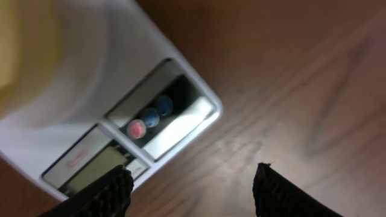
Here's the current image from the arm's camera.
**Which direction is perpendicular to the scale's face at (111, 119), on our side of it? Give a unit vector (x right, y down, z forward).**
[0.10, 0.26, -0.96]

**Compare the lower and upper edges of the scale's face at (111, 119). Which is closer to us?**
The upper edge.

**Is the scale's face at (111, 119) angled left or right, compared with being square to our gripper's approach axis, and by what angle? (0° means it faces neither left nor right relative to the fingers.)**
Right by 6°.

